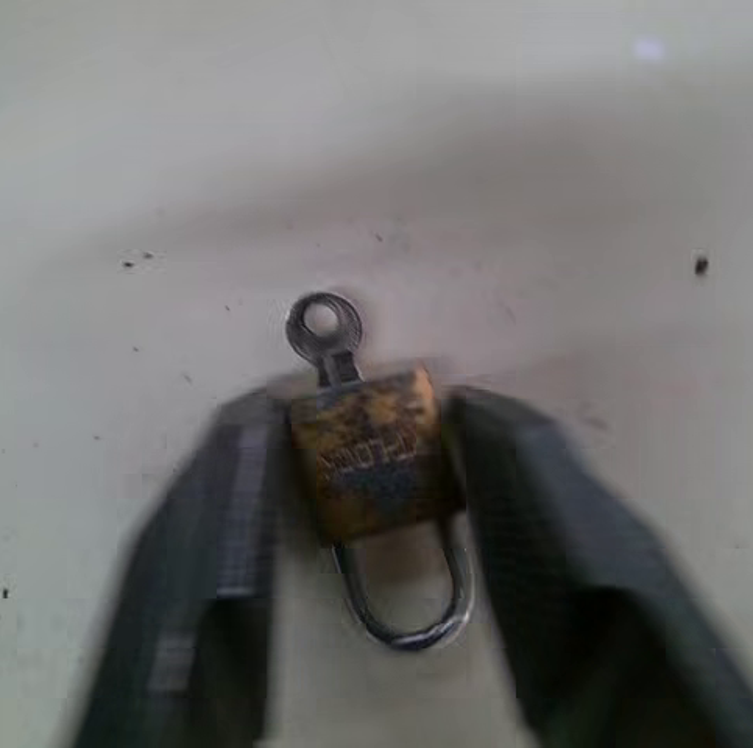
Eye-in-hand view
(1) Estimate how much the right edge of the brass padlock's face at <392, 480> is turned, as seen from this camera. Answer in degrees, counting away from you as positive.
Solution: 7
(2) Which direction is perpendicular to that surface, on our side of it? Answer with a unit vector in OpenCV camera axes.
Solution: [0.10, -0.11, -0.99]
